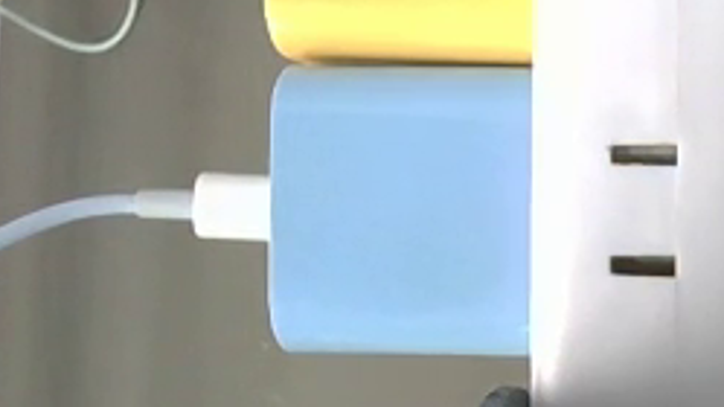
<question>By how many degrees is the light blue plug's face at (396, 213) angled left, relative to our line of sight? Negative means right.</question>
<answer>21</answer>
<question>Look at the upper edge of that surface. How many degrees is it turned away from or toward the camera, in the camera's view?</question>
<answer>0°</answer>
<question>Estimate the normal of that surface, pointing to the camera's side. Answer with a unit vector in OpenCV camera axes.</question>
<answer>[-0.39, 0.00, -0.92]</answer>
